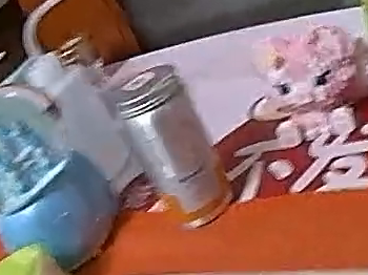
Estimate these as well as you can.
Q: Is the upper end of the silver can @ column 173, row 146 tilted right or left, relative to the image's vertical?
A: left
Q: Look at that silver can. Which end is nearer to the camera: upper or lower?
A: upper
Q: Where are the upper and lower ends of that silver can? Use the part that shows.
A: column 137, row 71 and column 211, row 220
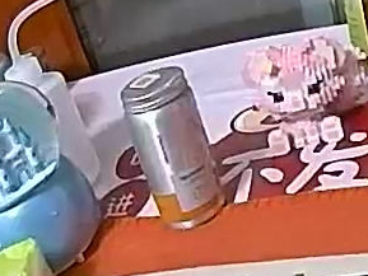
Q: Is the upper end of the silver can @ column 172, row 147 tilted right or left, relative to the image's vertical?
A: left
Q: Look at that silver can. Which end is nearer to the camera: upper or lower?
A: upper
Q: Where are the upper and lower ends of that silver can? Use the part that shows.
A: column 152, row 68 and column 195, row 225
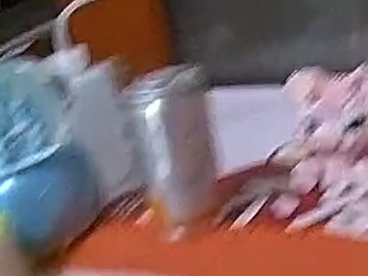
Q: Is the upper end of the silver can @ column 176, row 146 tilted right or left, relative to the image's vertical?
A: left
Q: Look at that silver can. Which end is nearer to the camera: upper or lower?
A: upper
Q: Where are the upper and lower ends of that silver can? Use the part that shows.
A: column 163, row 68 and column 191, row 225
